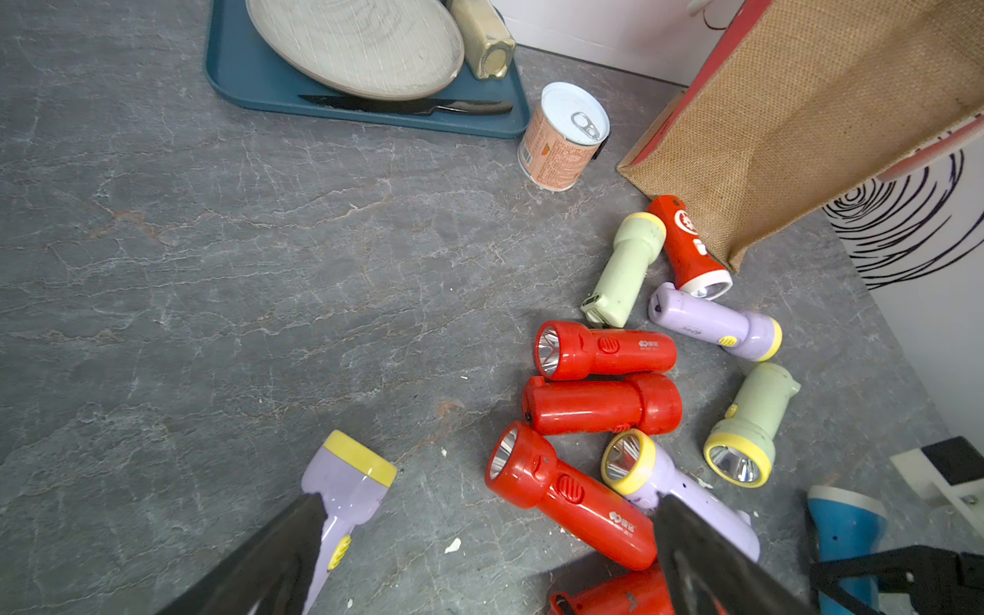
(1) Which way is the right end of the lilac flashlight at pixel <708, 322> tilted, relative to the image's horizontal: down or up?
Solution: down
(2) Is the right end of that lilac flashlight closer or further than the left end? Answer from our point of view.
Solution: further
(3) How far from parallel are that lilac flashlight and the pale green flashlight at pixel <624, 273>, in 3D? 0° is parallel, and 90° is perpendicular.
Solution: 72°
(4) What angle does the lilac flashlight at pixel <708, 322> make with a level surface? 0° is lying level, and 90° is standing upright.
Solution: 4°
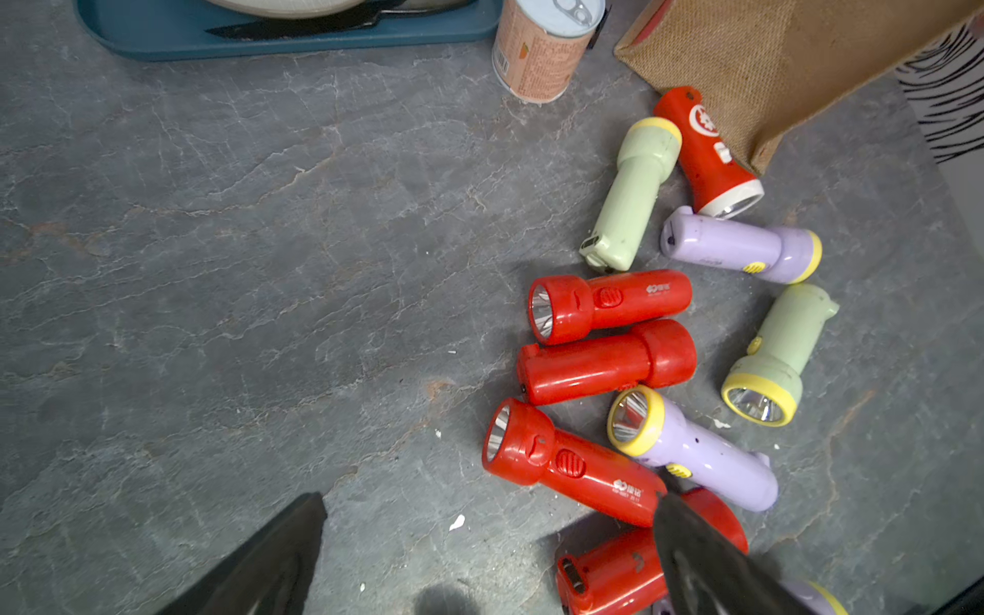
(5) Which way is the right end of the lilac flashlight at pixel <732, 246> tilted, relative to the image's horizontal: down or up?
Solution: down
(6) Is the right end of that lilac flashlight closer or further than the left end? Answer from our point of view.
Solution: further
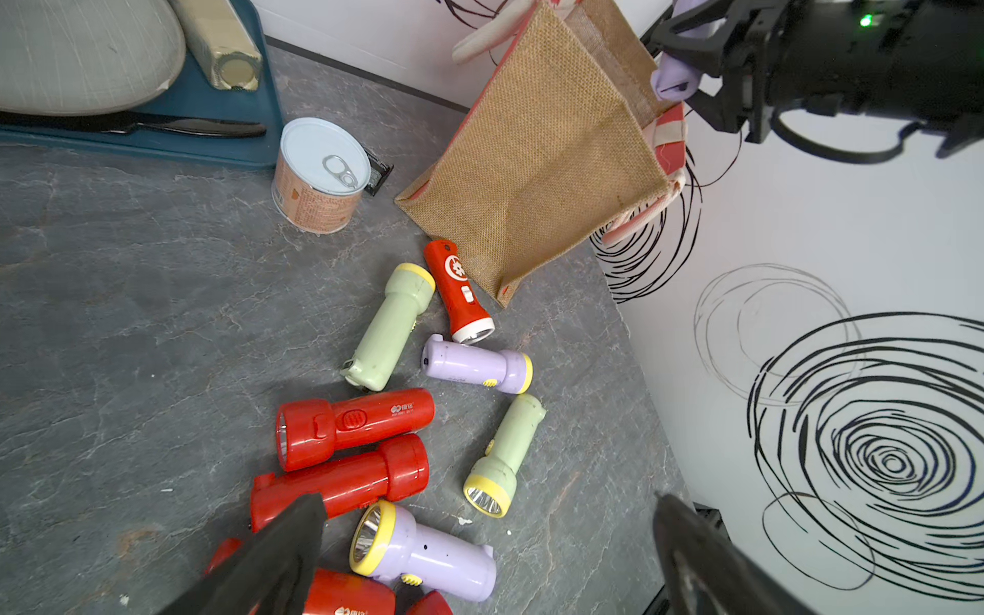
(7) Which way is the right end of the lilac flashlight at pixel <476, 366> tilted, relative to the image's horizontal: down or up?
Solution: down
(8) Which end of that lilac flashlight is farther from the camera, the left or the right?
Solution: right
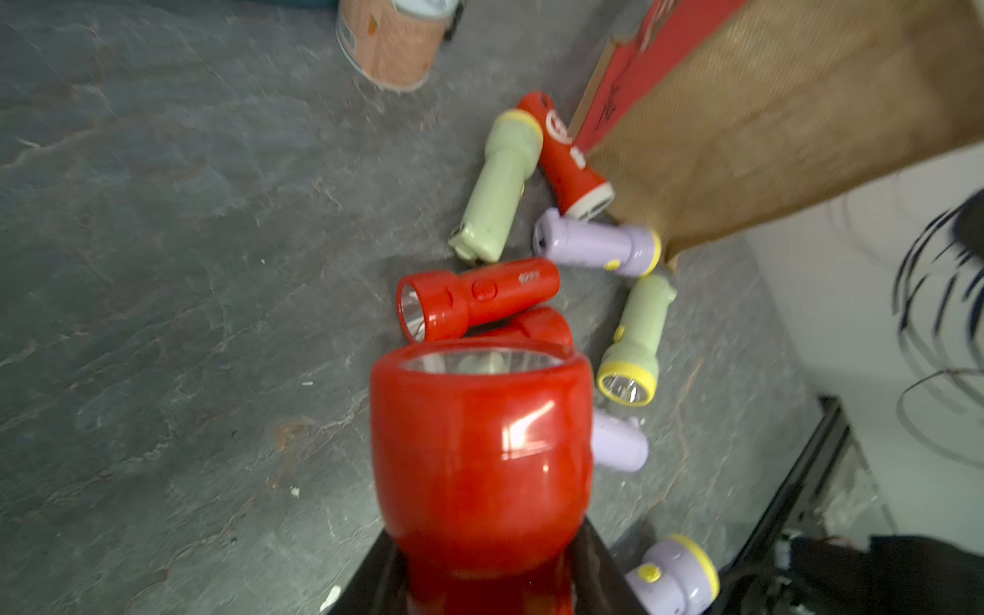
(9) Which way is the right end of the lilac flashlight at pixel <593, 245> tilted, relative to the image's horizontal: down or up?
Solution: down
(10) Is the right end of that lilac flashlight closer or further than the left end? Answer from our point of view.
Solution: further
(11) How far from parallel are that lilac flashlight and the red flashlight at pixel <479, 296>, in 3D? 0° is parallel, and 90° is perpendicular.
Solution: 21°
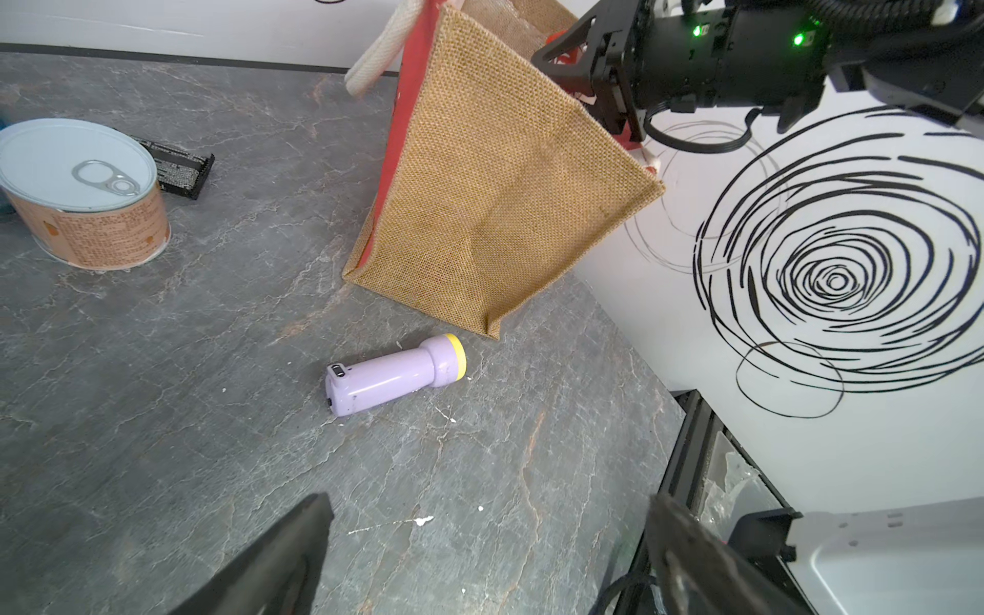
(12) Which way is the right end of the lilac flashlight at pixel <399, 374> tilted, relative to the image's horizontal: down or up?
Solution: up
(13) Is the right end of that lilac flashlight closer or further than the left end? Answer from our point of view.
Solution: further
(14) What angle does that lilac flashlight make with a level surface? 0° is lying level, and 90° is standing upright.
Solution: 4°
